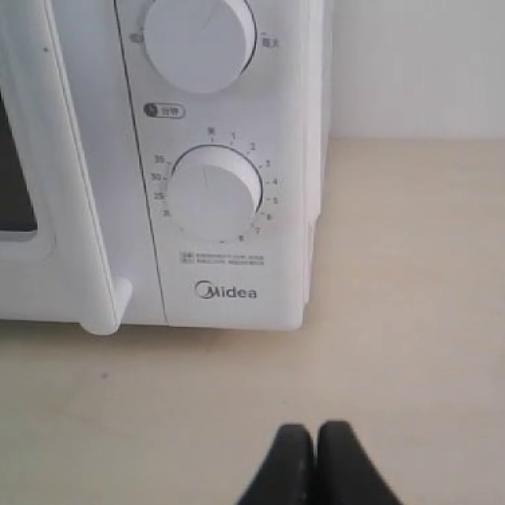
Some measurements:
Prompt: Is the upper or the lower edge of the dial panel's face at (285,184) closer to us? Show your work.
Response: Normal (right, down, forward): (-0.13, 0.56, -0.82)
Result: Upper

